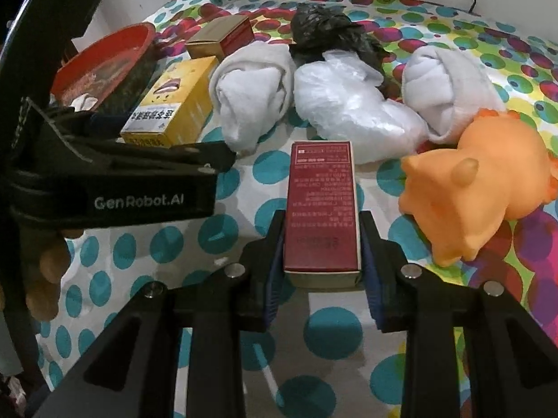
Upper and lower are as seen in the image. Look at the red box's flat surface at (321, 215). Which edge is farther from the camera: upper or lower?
upper
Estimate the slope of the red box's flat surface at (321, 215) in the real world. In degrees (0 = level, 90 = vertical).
6°
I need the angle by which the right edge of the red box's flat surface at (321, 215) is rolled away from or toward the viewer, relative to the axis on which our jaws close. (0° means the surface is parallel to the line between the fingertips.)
2° toward
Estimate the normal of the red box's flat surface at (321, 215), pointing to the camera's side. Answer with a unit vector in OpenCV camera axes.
(-0.16, -0.44, -0.89)
